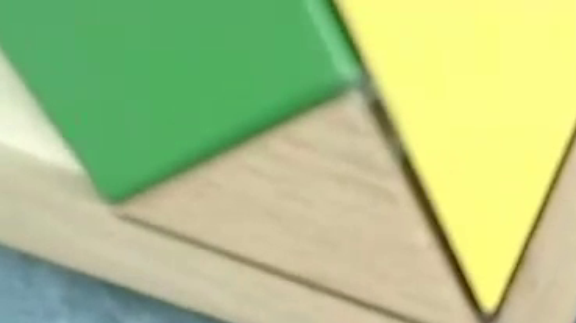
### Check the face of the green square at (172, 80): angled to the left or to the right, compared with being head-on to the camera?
To the left.

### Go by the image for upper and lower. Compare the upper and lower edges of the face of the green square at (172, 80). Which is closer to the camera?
The upper edge.

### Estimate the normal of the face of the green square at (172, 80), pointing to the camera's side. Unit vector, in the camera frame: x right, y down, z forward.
x=-0.29, y=0.25, z=-0.93

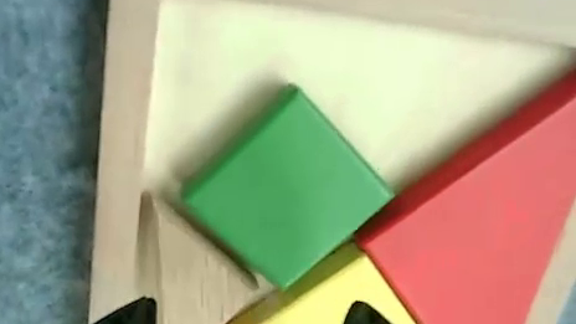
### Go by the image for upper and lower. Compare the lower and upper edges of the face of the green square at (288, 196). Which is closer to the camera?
The upper edge.

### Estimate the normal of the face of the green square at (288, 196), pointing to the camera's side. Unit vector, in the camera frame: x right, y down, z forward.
x=0.23, y=0.29, z=-0.93

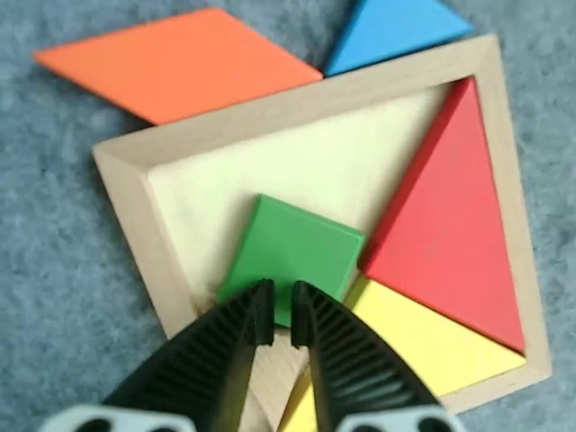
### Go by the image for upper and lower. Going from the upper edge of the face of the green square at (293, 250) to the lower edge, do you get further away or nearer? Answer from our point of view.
Further away.

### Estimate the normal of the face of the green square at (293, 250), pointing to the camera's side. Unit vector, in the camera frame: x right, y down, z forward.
x=0.13, y=0.17, z=-0.98

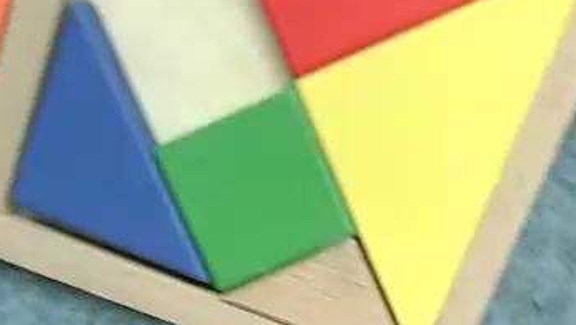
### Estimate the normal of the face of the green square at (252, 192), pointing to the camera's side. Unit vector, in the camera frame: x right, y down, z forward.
x=-0.25, y=0.04, z=-0.97

